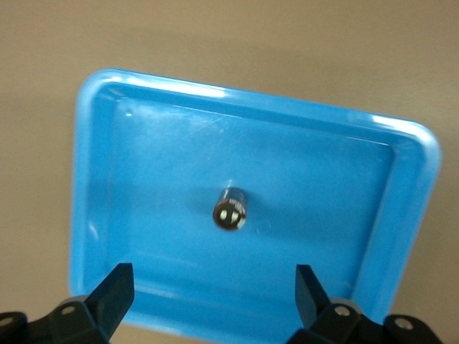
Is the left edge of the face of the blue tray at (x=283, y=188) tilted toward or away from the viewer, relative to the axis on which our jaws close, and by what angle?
away by 4°
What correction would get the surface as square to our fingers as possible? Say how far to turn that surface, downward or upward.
turn it up by 7°
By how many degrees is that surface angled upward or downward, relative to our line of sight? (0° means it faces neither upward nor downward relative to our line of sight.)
down by 15°
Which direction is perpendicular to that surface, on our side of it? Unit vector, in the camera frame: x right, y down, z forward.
(-0.08, 0.20, -0.98)
